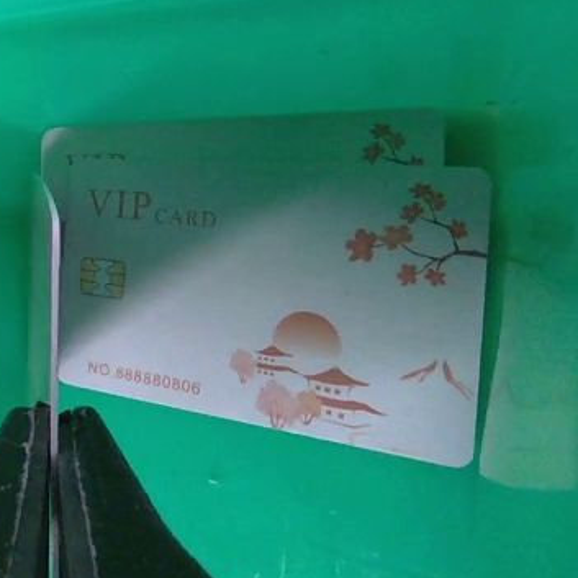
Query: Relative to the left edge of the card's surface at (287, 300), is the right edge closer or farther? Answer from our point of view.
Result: Closer.
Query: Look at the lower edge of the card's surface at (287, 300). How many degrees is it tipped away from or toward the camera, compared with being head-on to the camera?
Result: Away from the camera by 8 degrees.
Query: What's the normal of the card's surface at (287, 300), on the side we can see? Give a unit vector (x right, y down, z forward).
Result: (-0.16, 0.11, -0.98)
